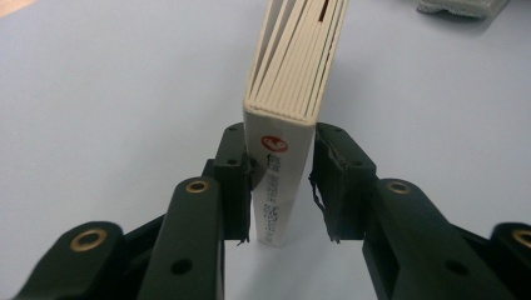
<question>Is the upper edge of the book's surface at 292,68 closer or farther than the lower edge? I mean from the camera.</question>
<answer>farther</answer>
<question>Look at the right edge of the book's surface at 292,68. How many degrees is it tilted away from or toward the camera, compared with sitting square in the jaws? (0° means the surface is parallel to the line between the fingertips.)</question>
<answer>away by 1°</answer>
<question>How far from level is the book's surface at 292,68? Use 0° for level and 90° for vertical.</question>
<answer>10°</answer>
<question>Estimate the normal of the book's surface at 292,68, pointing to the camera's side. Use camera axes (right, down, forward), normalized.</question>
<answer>[0.01, -0.35, -0.94]</answer>
